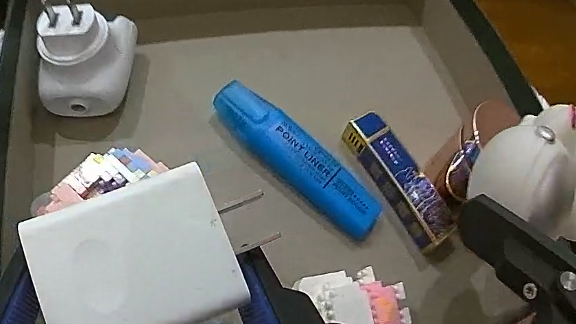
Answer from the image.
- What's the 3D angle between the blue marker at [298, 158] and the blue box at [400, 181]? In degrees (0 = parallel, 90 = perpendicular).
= 16°.
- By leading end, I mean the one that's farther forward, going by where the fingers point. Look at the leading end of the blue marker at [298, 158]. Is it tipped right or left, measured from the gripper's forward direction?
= Left.
